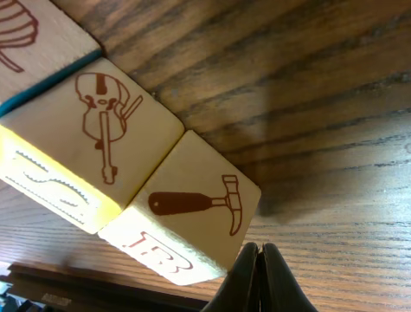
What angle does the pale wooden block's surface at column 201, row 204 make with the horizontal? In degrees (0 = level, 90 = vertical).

82 degrees

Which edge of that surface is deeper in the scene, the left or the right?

Right

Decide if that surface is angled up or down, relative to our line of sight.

Up

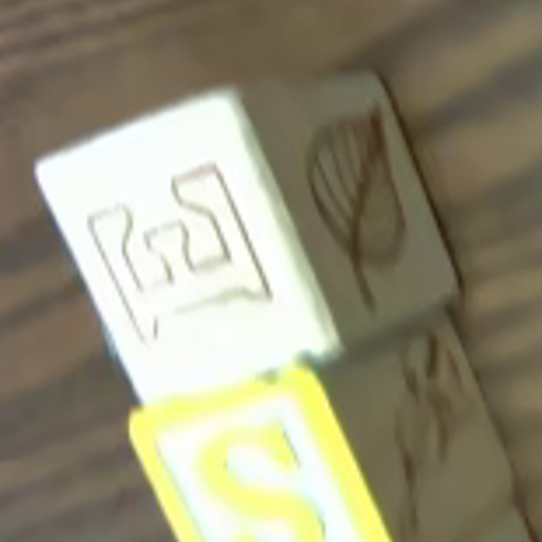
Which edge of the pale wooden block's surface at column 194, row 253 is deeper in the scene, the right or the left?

Left

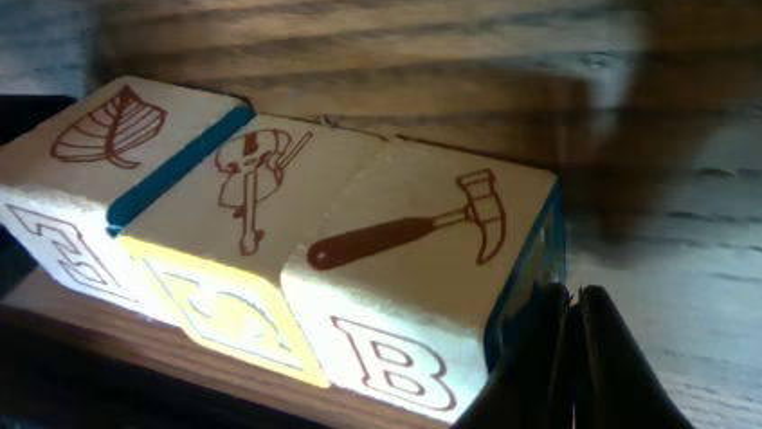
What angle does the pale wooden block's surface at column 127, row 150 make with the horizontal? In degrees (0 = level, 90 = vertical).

89 degrees

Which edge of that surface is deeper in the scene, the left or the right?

Left

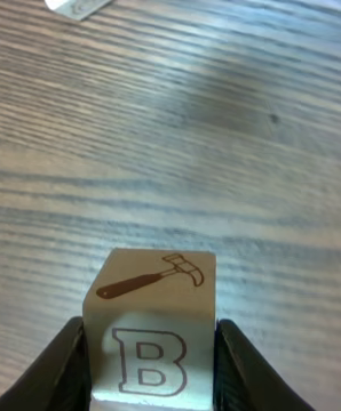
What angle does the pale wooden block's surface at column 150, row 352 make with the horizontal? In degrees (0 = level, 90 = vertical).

6 degrees

